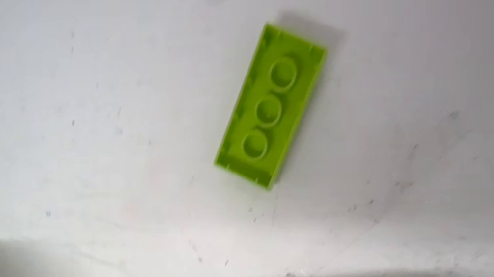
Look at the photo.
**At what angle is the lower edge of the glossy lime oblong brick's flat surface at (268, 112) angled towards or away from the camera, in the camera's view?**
15 deg towards the camera

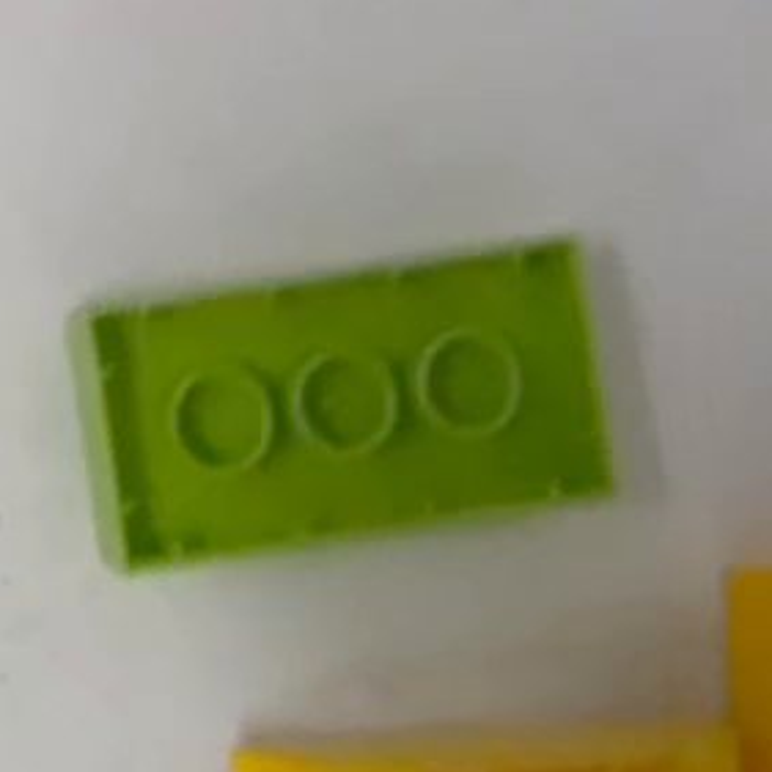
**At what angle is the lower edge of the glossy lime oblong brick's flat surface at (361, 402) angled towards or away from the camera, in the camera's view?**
1 deg away from the camera

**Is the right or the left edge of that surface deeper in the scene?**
The right edge

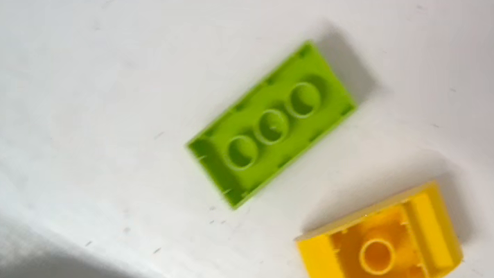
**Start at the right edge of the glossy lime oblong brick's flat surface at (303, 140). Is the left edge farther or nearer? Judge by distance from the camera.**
Farther

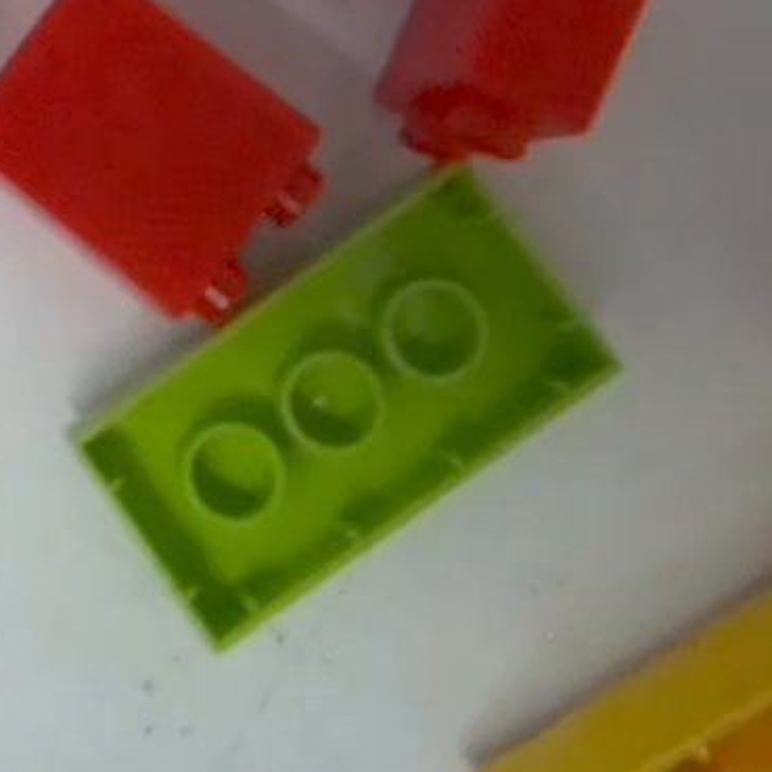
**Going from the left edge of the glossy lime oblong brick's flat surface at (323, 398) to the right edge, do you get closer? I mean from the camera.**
No

